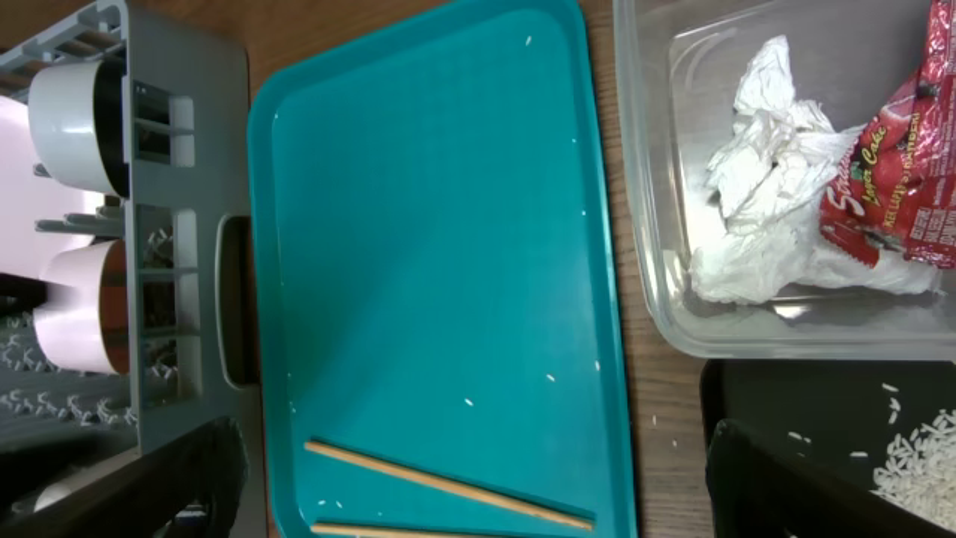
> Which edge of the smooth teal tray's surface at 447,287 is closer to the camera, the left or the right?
Right
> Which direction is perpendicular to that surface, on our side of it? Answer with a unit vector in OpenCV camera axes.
x=-0.44, y=-0.01, z=-0.90
